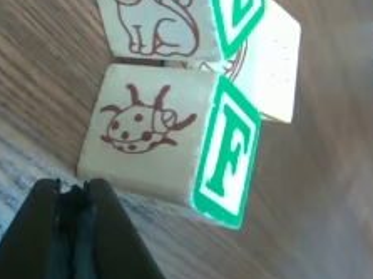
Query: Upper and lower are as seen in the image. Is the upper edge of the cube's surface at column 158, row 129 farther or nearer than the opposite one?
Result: Farther.
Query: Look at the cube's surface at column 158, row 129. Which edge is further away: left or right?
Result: The left edge.
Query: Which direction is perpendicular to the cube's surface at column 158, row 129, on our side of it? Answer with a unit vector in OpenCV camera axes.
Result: [-0.38, -0.36, -0.85]
